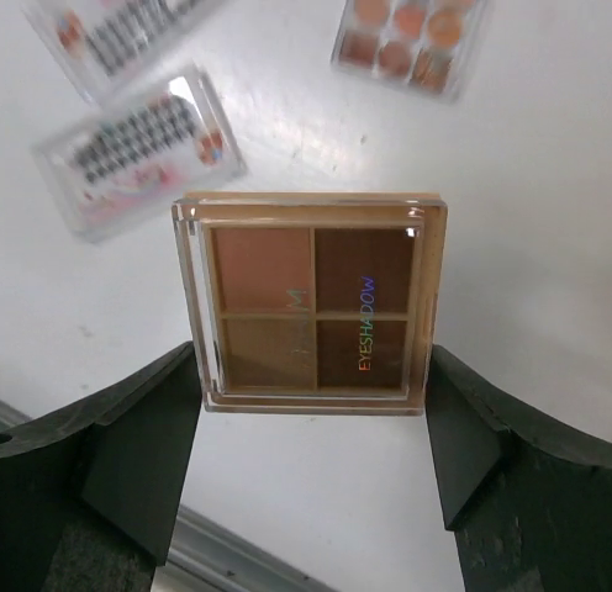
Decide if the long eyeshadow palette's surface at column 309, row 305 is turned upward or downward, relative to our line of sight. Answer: down
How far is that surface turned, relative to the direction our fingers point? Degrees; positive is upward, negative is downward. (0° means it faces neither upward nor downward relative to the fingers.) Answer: 23
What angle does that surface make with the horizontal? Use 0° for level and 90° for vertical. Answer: 15°
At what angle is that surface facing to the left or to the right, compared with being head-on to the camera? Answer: left by 5°
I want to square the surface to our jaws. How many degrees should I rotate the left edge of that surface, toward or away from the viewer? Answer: turn it toward the viewer by 1°
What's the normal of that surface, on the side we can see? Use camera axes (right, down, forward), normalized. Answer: x=-0.08, y=0.45, z=-0.89
